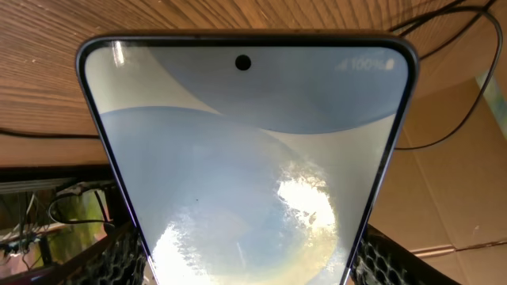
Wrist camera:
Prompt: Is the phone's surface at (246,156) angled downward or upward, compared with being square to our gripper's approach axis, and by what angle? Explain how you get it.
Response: Normal (right, down, forward): (-0.03, 0.51, -0.86)
Fingers: (0.01, -0.44, 0.90)
Result: 5° down

